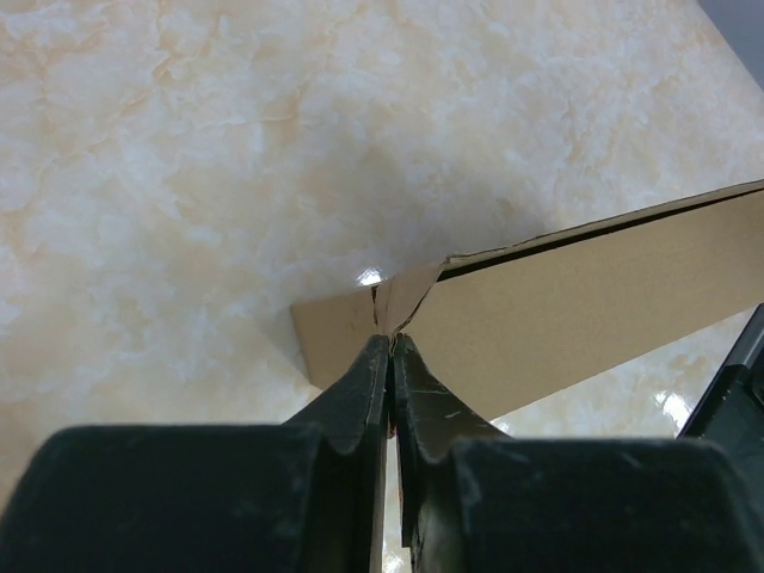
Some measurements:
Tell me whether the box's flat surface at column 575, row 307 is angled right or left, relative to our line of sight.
right
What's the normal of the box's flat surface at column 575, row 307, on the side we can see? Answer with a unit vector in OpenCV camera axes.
x=0.32, y=-0.02, z=-0.95
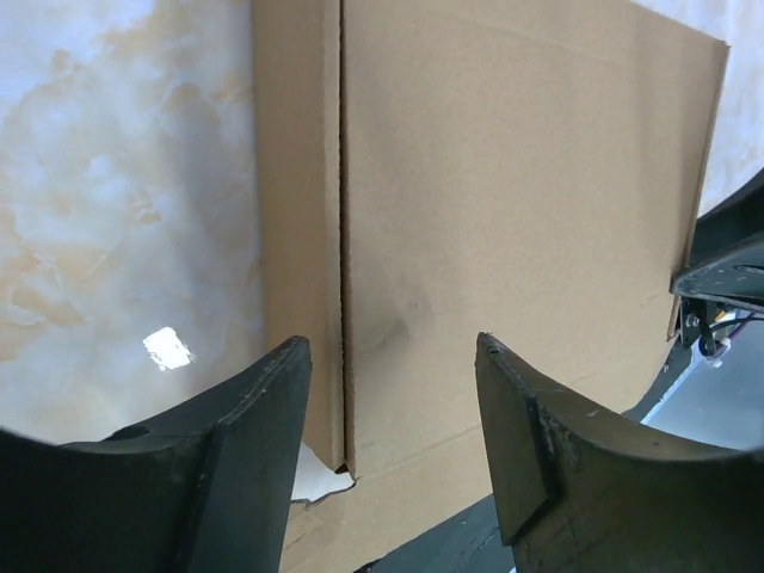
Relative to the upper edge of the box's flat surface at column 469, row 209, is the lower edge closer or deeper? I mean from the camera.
deeper
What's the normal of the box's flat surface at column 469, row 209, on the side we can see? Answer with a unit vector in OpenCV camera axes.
x=0.56, y=0.22, z=-0.80
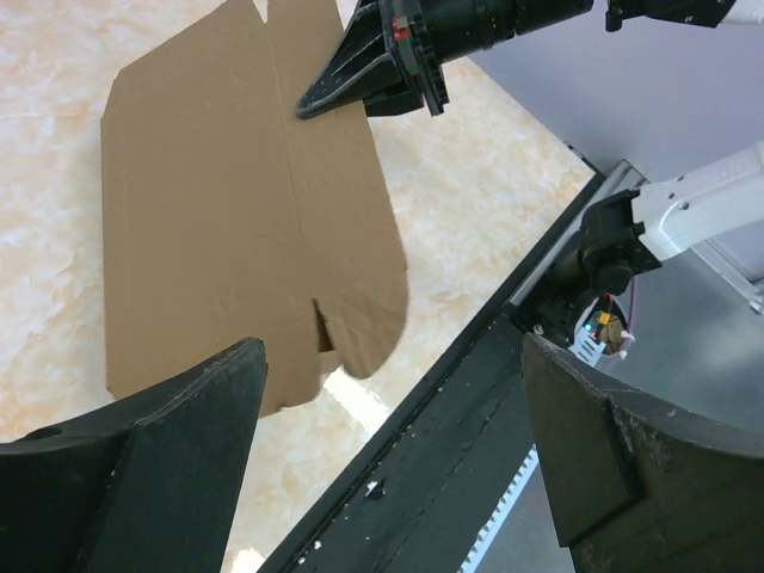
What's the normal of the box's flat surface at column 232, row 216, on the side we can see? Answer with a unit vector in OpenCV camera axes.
x=-0.43, y=-0.24, z=-0.87
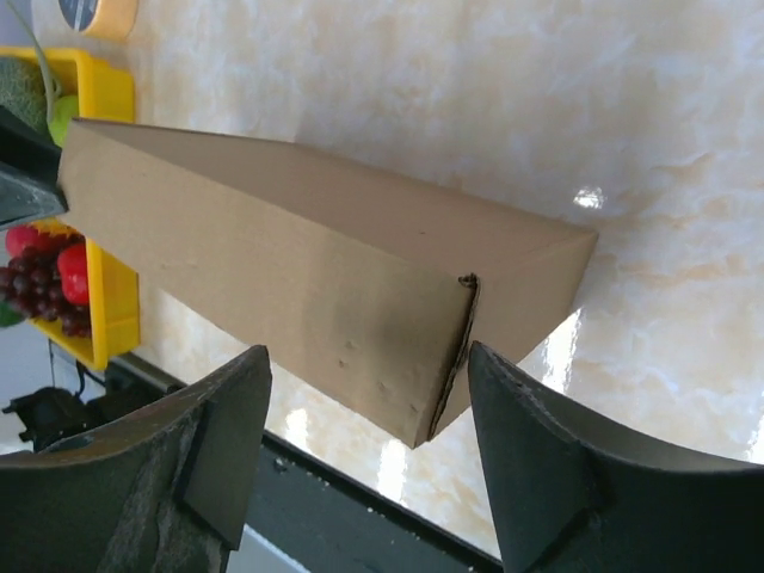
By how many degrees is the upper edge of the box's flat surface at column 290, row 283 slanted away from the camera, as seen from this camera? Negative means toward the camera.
-8
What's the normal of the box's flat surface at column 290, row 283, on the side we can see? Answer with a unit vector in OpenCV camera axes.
x=-0.58, y=0.09, z=-0.81
